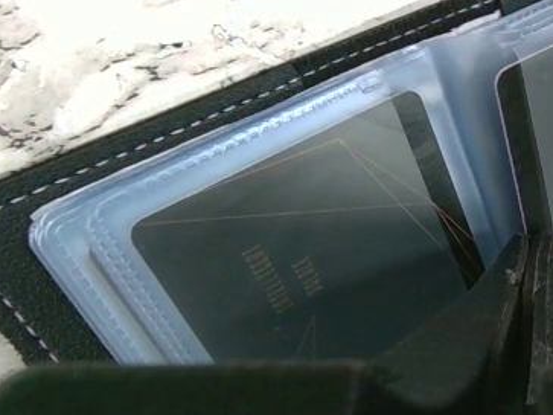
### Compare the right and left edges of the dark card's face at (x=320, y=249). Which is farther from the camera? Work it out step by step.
Normal (right, down, forward): [0.20, 0.21, -0.96]
Result: right

